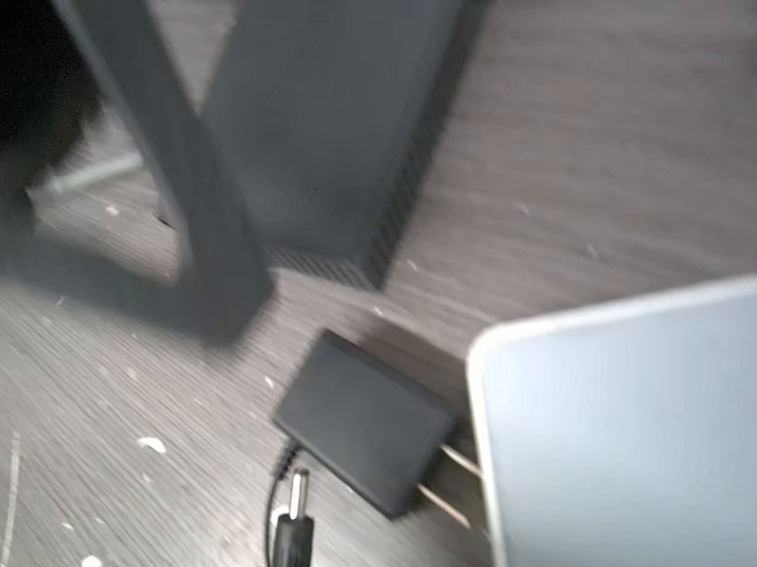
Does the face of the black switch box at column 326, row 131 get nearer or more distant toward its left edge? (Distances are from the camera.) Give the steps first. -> Normal (right, down, forward): [-0.30, -0.38, -0.87]
Result: more distant
